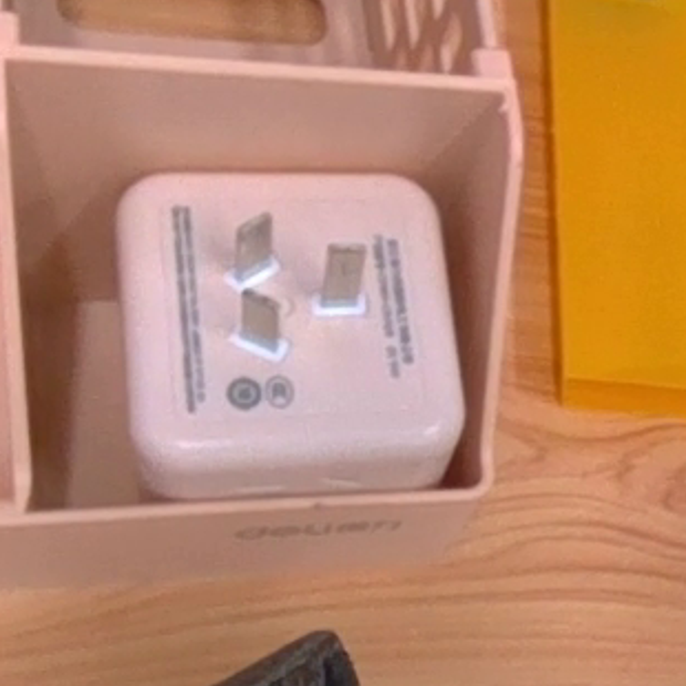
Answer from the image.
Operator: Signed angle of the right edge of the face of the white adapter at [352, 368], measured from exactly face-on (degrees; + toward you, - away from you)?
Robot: -5
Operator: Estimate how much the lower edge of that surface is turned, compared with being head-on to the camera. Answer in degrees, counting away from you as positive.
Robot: -20
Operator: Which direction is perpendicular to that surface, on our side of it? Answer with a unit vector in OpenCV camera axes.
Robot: x=0.08, y=-0.35, z=-0.93
